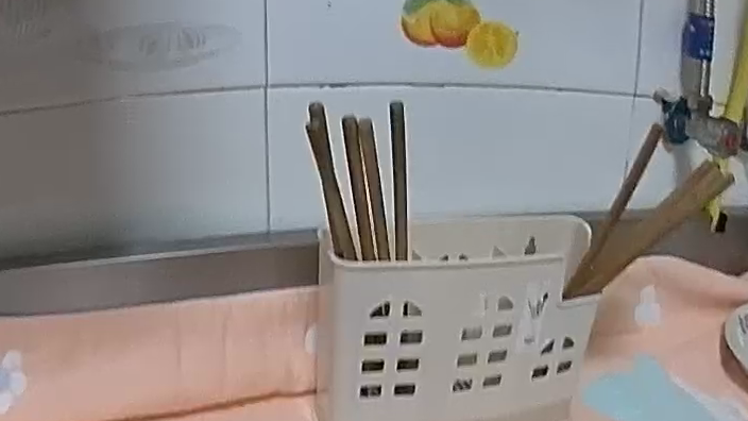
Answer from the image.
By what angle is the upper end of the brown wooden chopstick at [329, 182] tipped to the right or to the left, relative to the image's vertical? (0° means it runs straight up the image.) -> To the left by 13 degrees
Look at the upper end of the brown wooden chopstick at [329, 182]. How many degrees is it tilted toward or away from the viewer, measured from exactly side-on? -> Toward the viewer by 39 degrees
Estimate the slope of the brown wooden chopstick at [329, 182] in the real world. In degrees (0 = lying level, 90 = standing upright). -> 65 degrees
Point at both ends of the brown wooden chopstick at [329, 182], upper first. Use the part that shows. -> [310, 103] and [346, 261]
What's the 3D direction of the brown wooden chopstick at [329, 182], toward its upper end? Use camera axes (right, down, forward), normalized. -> x=-0.12, y=-0.74, z=-0.67
